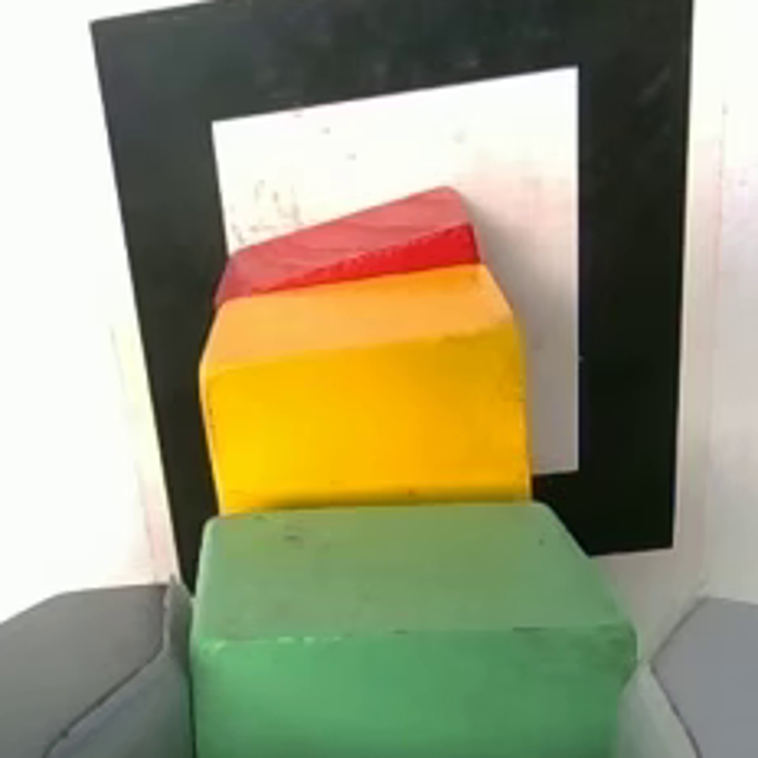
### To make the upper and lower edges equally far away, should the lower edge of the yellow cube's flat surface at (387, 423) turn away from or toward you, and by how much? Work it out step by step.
Normal (right, down, forward): (0.00, 0.03, -1.00)
Result: turn it toward me by 3 degrees

